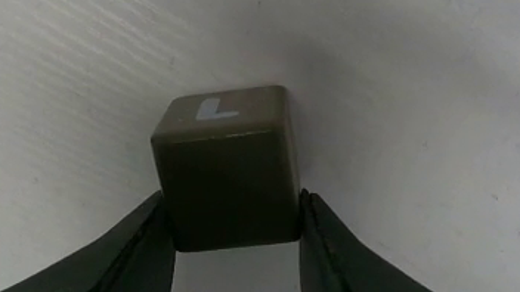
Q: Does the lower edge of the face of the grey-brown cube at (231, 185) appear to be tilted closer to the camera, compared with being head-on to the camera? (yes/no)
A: No
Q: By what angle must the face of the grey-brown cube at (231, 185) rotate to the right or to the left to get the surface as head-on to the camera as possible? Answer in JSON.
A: {"turn": "right", "degrees": 5}
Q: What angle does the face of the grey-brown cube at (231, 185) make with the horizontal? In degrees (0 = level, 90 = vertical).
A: 2 deg
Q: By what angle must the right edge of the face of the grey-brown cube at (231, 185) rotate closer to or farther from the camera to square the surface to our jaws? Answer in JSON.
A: {"turn": "farther", "degrees": 2}
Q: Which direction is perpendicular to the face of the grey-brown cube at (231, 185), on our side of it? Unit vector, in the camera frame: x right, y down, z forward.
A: x=-0.04, y=0.41, z=-0.91
